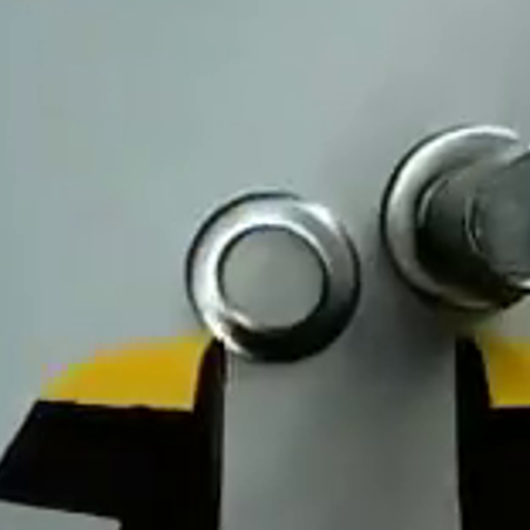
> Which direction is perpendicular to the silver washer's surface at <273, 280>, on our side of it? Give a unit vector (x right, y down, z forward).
(-0.15, 0.05, -0.99)
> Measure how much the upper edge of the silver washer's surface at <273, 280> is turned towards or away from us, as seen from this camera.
Towards by 4 degrees
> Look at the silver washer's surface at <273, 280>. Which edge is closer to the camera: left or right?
Right
